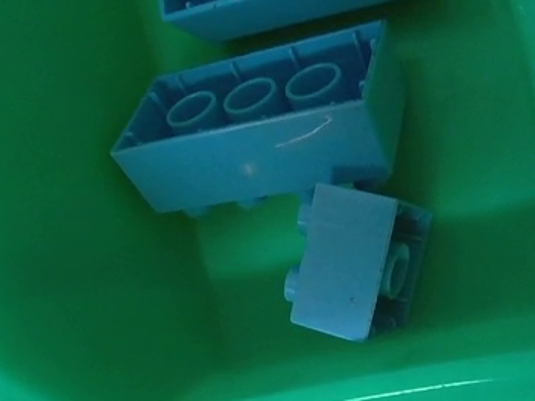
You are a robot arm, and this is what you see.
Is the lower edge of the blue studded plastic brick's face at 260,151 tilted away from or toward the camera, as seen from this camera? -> away
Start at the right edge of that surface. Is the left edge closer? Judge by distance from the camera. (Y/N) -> N
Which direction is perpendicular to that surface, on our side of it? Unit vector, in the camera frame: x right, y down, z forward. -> x=-0.25, y=0.67, z=-0.70
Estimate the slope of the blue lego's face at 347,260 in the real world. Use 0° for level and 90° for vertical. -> 1°
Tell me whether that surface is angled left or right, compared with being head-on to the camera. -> left
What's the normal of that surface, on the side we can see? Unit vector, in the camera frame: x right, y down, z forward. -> x=-0.47, y=-0.07, z=-0.88
